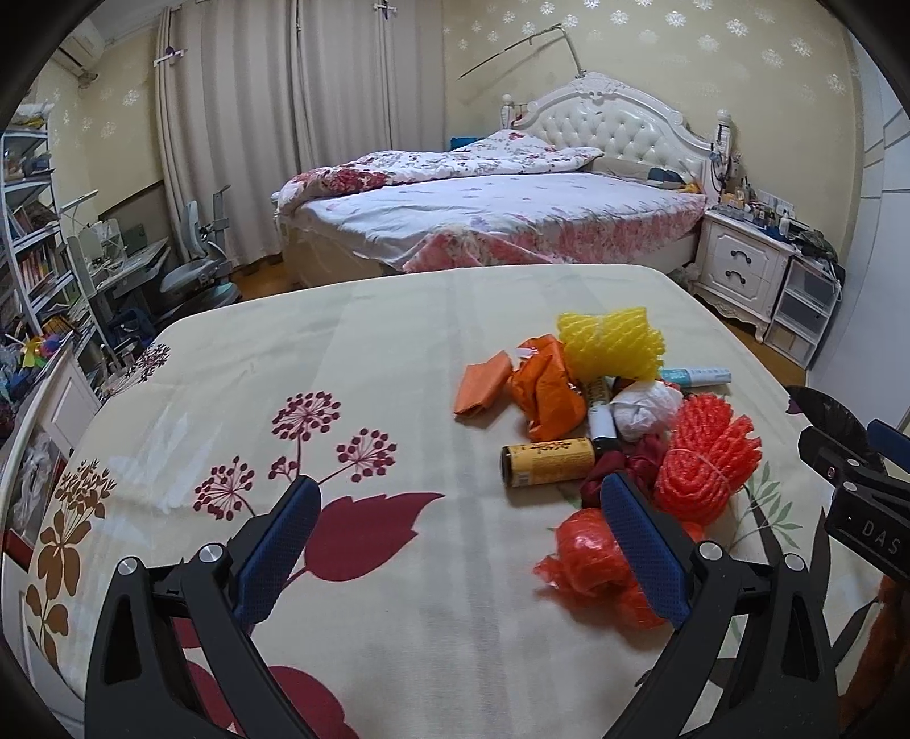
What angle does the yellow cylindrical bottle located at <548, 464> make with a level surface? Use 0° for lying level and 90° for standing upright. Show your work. Ends: right <595, 456>; left <501, 470>
Axis, left to right (right, down, forward): (0.99, -0.08, 0.05)
Up: (-0.06, -0.79, -0.61)
Result: 1°
